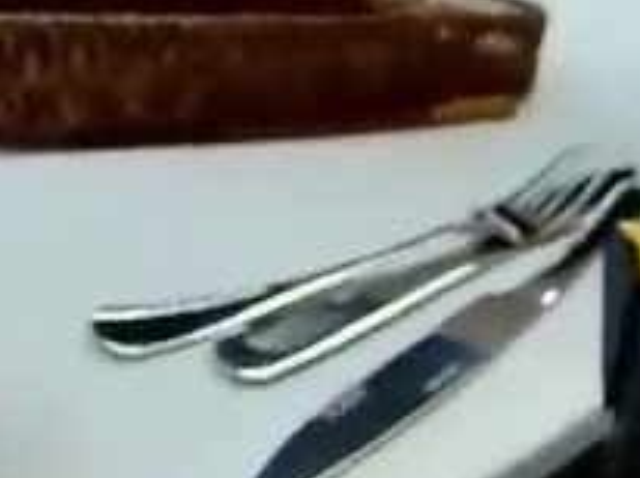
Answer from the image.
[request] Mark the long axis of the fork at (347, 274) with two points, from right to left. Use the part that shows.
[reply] (590, 176) and (95, 340)
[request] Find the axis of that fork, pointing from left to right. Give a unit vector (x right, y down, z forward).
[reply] (0.81, -0.23, 0.55)
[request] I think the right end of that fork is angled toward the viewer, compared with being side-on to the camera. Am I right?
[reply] No
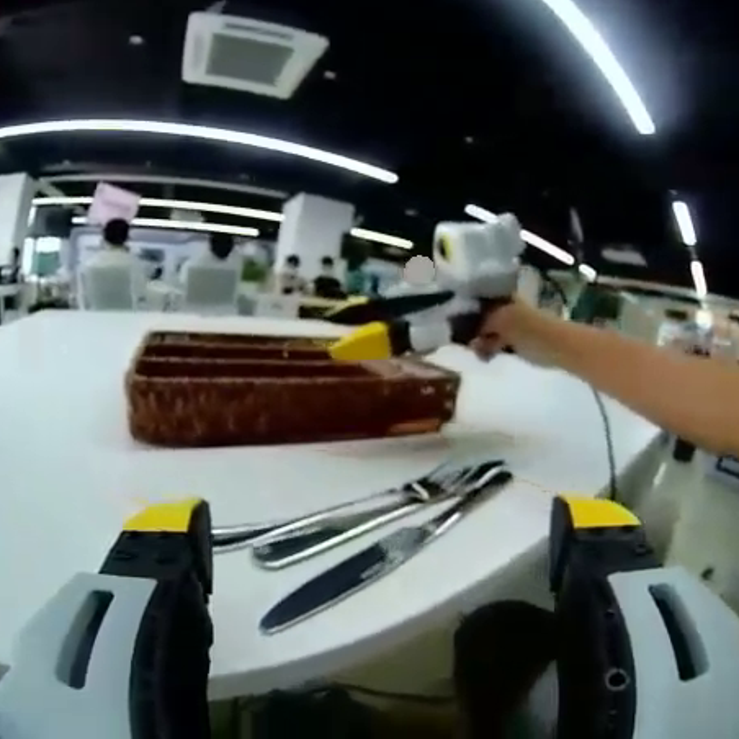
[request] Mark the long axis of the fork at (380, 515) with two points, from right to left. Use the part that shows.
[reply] (502, 460) and (252, 556)
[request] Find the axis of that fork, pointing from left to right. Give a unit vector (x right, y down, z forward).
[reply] (0.78, -0.05, 0.63)
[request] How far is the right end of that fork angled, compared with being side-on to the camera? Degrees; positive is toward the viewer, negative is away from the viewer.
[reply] -41
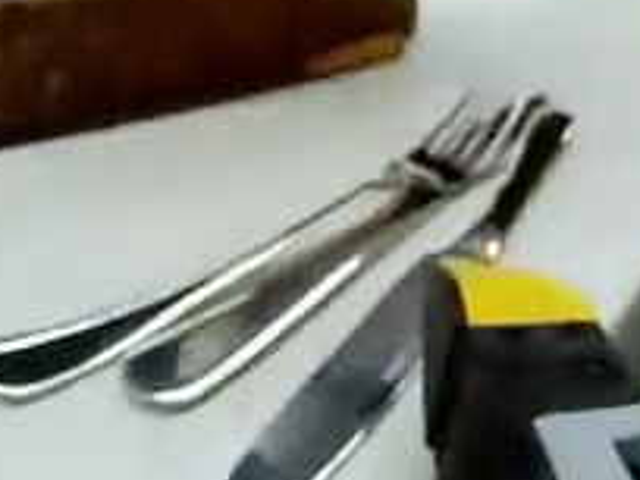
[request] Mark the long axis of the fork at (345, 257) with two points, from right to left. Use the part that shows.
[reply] (537, 92) and (132, 394)
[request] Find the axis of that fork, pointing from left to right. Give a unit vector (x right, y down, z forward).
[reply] (0.60, -0.40, 0.69)
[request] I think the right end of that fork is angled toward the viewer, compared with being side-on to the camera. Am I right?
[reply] No
